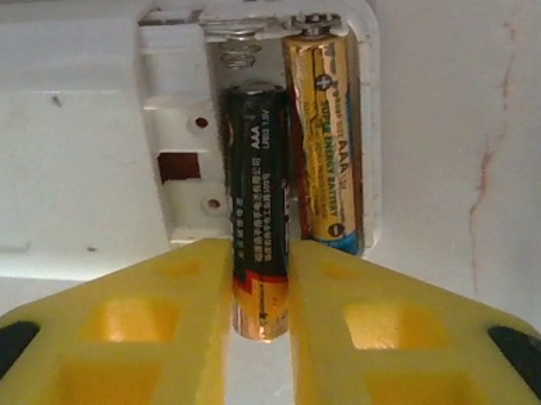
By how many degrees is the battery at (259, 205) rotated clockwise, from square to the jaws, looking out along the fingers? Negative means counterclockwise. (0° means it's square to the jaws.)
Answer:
-1
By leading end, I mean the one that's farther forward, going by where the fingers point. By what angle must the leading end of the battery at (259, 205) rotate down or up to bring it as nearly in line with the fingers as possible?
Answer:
Turn it 74 degrees down.
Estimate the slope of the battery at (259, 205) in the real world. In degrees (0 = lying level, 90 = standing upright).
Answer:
10 degrees.
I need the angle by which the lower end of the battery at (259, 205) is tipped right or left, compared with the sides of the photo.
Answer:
1 degree right.
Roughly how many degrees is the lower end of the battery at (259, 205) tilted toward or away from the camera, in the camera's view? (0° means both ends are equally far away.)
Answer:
26 degrees away.
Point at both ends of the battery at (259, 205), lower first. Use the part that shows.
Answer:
(260, 341) and (257, 83)
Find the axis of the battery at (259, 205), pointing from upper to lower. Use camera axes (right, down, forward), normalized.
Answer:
x=0.01, y=0.91, z=0.42
